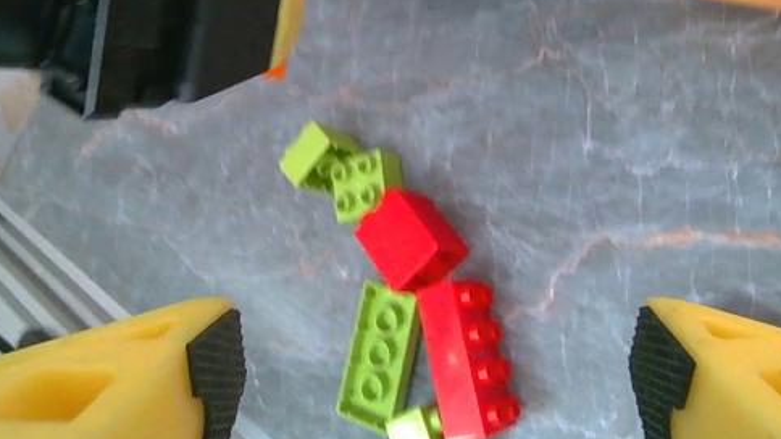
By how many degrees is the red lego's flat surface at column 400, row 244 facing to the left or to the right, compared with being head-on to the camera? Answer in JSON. {"direction": "left", "degrees": 33}
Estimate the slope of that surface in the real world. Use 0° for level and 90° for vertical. 1 degree.
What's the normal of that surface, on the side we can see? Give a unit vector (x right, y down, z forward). [-0.55, -0.12, -0.82]
